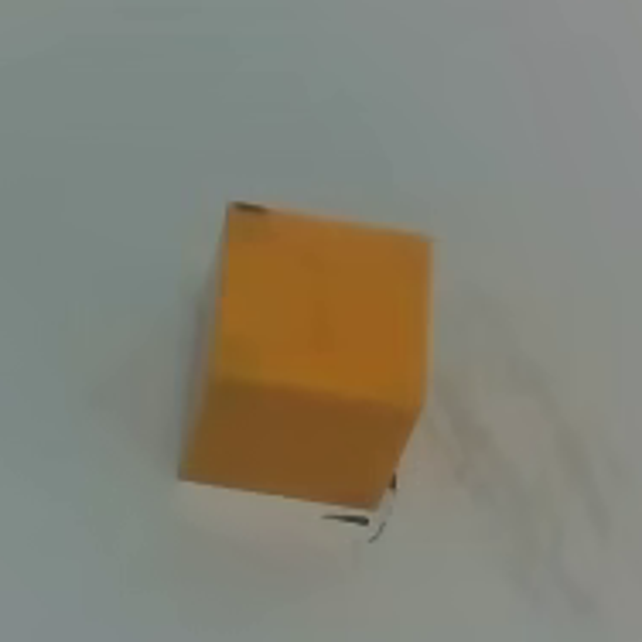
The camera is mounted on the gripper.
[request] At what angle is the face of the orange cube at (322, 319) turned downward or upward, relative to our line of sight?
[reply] 35 degrees upward
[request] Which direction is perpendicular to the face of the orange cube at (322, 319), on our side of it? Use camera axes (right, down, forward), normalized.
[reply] x=0.13, y=-0.57, z=-0.81
